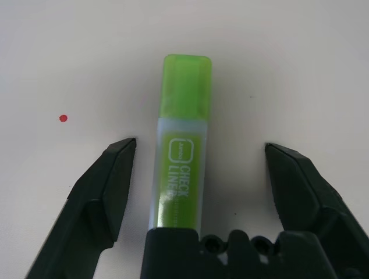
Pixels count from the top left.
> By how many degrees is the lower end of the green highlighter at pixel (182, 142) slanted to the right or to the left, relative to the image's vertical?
6° left
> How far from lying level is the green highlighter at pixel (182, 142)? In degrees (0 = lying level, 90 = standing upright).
0°
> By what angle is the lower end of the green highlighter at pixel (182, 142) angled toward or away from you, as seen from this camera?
5° toward
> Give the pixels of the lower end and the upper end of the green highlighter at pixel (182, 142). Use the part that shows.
(172, 230) and (191, 55)
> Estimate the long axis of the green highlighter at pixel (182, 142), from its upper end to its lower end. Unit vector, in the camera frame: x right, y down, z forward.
x=-0.11, y=0.99, z=-0.09
